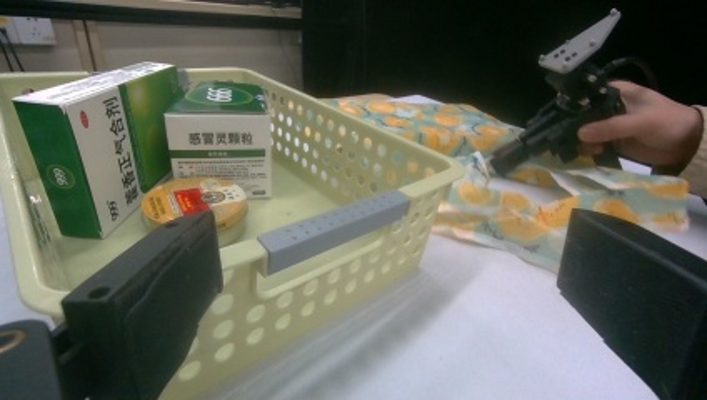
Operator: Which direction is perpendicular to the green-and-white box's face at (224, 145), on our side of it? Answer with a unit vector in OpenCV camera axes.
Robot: x=0.28, y=0.51, z=-0.81
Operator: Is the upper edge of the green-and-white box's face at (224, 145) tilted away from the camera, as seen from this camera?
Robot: No
